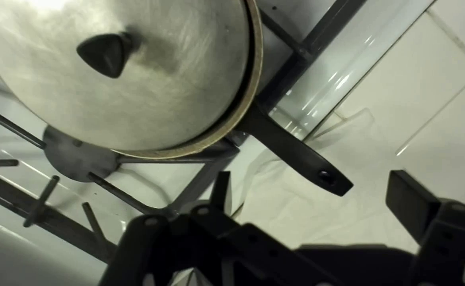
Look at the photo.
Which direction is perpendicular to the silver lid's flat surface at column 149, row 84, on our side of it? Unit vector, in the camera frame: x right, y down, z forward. [0.05, 0.51, -0.86]
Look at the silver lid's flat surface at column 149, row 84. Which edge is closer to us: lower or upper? upper
